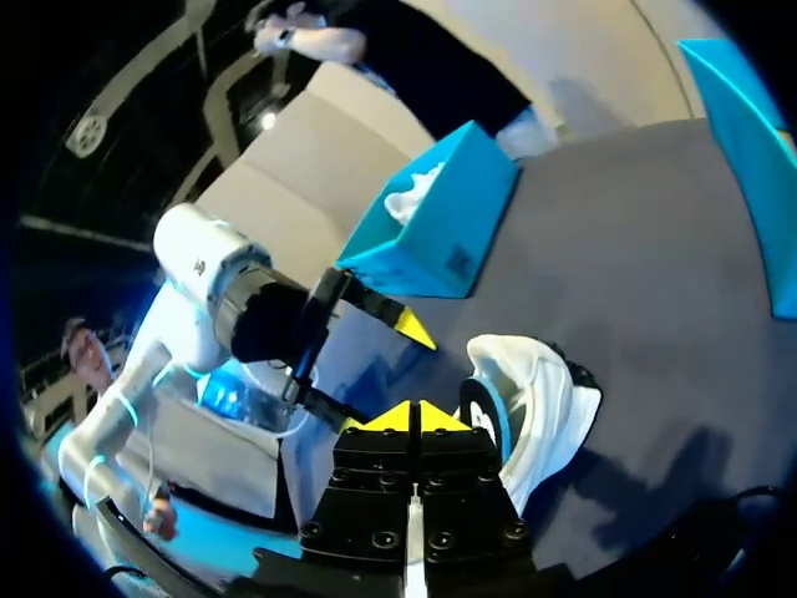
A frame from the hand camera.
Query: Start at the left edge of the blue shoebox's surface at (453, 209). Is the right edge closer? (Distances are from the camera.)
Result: no
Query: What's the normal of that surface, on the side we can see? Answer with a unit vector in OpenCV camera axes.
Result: (0.45, 0.04, -0.89)
